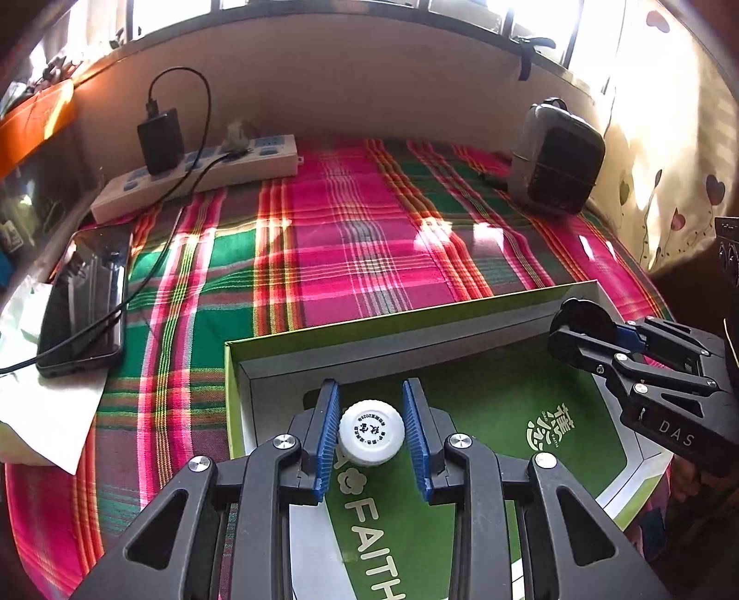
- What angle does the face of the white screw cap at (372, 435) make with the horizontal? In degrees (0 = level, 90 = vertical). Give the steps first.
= Normal (right, down, forward): (0.12, -0.61, -0.78)
Up: (0.11, -0.64, -0.76)
Result: 2 degrees
